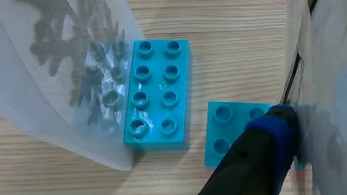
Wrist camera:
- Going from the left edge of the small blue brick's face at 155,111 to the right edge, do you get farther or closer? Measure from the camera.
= closer
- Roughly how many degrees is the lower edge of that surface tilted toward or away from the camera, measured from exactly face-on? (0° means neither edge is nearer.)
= 20 deg toward the camera
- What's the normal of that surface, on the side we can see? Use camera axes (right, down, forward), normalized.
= (-0.20, -0.37, -0.91)
